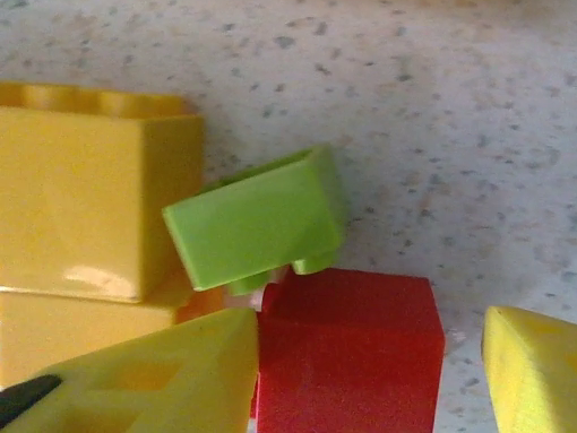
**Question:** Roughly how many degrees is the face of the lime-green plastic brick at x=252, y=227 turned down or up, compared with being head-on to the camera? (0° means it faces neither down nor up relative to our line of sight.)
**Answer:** 16° down

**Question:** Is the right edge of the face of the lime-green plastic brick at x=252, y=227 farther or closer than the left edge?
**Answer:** closer

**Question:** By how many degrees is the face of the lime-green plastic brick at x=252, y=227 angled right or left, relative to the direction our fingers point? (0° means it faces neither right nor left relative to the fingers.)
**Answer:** 1° left

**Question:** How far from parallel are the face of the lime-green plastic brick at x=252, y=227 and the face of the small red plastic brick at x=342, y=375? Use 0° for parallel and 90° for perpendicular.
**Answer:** 3°

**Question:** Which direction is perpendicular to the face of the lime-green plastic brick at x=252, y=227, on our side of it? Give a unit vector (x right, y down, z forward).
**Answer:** x=-0.20, y=0.25, z=-0.95

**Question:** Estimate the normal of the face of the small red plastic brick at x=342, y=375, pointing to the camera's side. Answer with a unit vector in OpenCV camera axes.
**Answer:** x=-0.16, y=0.23, z=-0.96

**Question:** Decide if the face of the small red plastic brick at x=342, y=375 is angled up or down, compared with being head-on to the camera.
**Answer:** down

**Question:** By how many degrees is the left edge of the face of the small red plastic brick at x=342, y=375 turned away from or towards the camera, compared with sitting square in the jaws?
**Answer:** 1° towards

